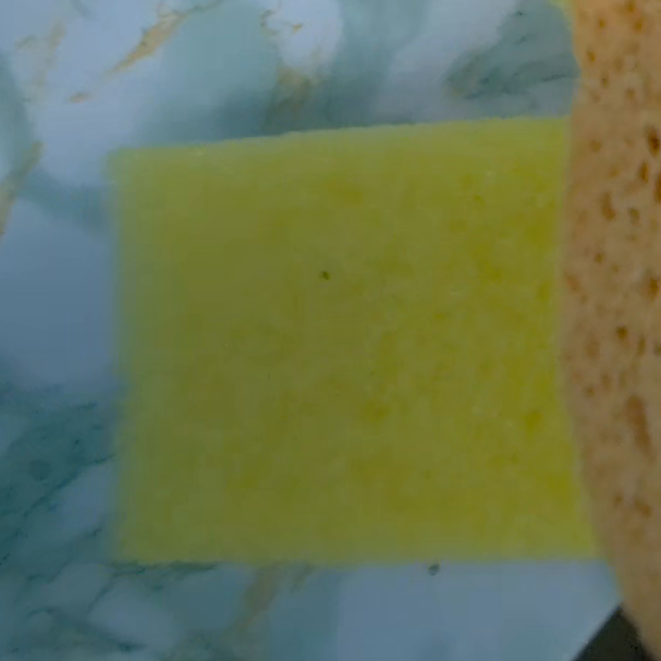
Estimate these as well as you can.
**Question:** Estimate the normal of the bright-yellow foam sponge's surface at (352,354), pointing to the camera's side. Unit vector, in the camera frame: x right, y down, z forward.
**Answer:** (-0.72, 0.12, -0.69)

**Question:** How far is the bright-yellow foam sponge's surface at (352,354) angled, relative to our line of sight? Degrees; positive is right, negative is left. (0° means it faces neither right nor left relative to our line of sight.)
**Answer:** -45

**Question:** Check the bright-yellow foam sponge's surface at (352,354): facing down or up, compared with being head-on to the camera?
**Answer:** Down.

